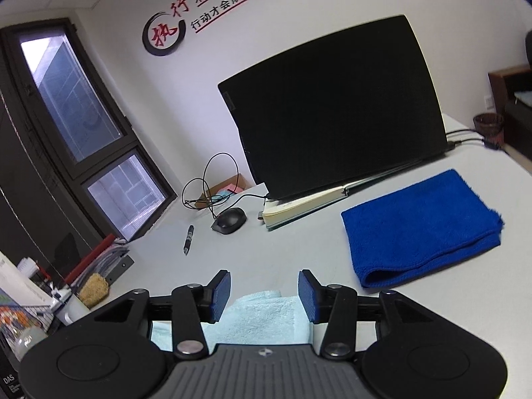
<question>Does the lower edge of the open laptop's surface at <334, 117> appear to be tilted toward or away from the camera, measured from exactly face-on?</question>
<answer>Away from the camera.</answer>
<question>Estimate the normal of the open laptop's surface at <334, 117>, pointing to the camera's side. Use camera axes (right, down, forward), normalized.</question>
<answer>(-0.23, 0.46, -0.85)</answer>
